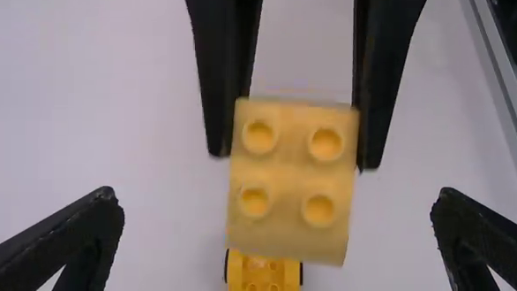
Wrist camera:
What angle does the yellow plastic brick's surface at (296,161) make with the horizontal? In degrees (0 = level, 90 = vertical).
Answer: 29 degrees
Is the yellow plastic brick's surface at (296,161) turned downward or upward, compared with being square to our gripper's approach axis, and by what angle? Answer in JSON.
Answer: {"direction": "up", "degrees": 24}
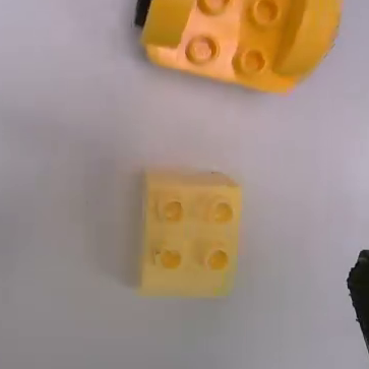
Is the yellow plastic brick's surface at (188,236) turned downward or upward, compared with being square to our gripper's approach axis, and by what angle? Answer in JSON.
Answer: {"direction": "up", "degrees": 21}
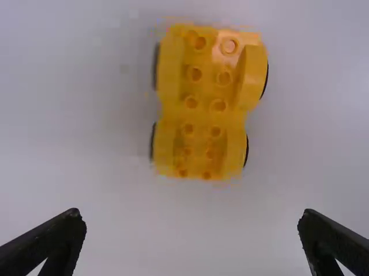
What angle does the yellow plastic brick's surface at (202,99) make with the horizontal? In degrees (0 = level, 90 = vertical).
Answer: 3 degrees
